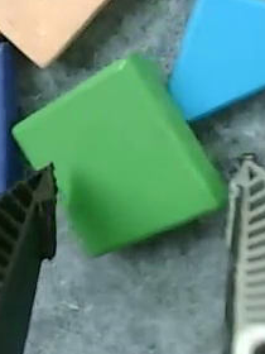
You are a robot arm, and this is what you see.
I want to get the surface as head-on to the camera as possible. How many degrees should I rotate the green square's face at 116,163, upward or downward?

turn it 23° up

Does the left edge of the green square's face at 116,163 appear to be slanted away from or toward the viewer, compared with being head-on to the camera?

away

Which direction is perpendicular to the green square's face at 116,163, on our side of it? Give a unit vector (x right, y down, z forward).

x=-0.35, y=0.38, z=-0.85

